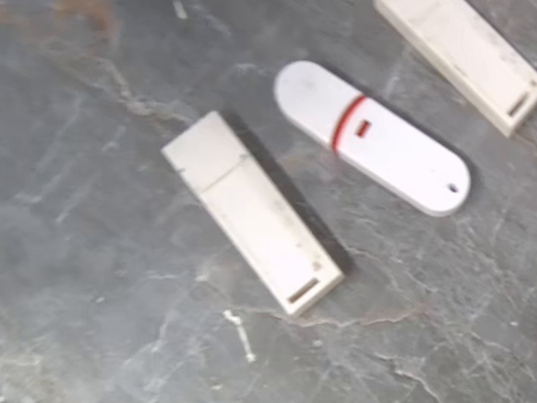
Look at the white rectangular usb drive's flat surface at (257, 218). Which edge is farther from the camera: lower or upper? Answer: Upper.
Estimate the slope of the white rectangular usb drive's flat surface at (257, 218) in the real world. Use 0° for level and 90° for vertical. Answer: 2 deg.
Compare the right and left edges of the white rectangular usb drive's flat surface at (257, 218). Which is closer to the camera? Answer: Right.
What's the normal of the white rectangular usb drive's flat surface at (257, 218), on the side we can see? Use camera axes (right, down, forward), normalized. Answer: x=-0.28, y=-0.28, z=-0.92
